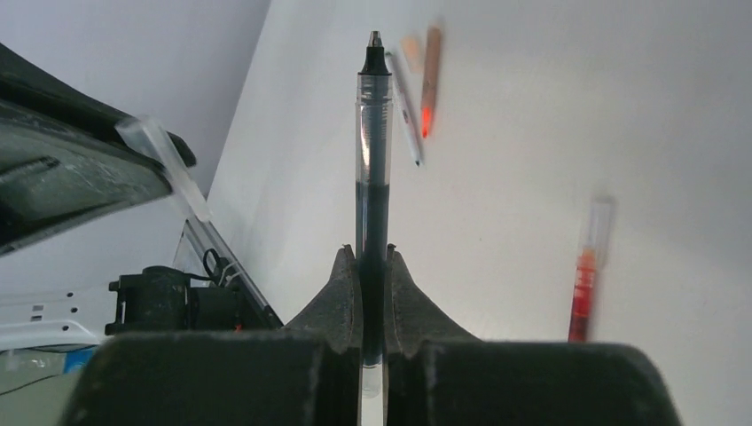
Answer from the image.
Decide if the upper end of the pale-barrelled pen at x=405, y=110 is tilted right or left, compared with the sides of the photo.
Left.
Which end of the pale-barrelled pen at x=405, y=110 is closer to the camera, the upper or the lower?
The lower end.
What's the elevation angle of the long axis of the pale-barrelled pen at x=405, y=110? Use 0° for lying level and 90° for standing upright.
2°.
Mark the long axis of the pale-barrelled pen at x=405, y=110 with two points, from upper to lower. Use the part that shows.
x=390, y=51 and x=418, y=166
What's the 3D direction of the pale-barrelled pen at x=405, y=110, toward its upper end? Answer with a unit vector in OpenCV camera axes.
x=-0.16, y=-0.89, z=0.42
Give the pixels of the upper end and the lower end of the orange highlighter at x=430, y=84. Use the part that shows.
x=435, y=26 and x=425, y=138
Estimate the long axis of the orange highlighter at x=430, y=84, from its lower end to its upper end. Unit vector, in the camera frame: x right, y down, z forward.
x=0.10, y=-0.99, z=0.13
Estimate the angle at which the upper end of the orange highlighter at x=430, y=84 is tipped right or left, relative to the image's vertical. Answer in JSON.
{"direction": "right", "degrees": 5}
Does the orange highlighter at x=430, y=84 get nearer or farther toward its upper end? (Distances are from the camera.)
Farther.
